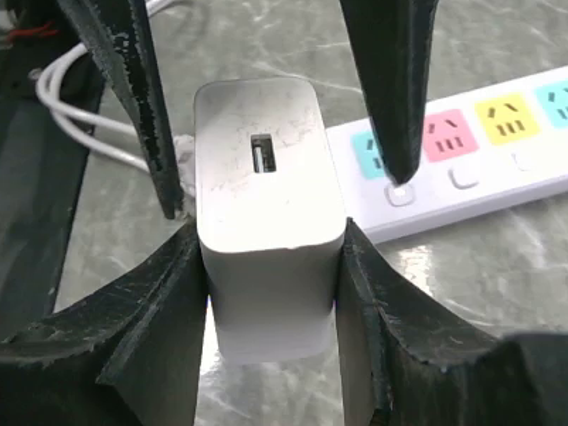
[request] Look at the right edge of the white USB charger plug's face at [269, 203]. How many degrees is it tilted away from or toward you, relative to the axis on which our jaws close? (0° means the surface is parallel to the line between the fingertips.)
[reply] 1° away from me
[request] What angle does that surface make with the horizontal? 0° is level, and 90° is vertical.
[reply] 15°
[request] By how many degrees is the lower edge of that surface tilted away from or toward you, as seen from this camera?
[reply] 38° toward me
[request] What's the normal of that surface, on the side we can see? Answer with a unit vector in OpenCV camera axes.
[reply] (0.00, -0.59, -0.80)
